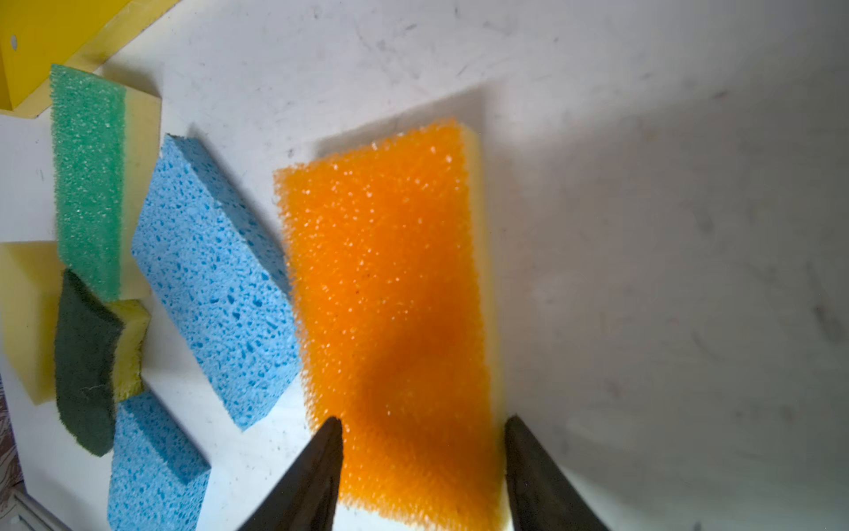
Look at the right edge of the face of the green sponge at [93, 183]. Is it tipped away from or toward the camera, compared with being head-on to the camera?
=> toward the camera
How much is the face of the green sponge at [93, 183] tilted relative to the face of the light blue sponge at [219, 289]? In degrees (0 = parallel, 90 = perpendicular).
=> 4 degrees
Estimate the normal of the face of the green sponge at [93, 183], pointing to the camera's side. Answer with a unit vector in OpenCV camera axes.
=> x=-0.36, y=0.20, z=-0.91
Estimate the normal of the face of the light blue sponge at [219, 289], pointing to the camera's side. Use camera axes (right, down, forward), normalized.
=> x=-0.41, y=0.15, z=-0.90
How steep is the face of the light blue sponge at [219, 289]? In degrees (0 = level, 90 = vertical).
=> 0 degrees
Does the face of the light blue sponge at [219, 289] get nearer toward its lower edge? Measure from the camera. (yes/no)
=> no
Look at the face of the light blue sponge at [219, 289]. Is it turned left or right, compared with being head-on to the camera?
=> left
